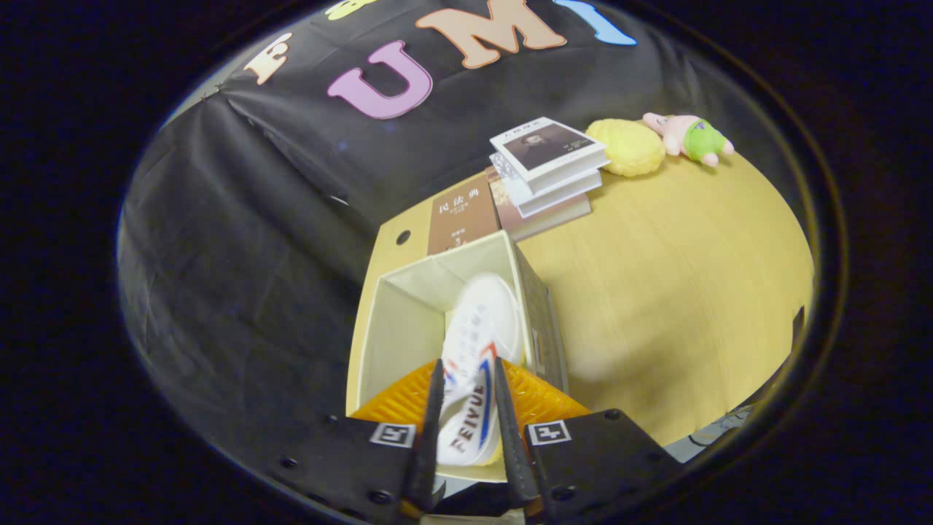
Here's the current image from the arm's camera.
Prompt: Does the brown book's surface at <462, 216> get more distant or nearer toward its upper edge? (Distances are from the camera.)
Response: More distant.

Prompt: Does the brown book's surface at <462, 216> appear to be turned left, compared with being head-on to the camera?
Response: Yes.

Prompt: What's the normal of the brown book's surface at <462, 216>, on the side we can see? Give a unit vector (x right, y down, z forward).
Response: [-0.53, -0.49, -0.69]

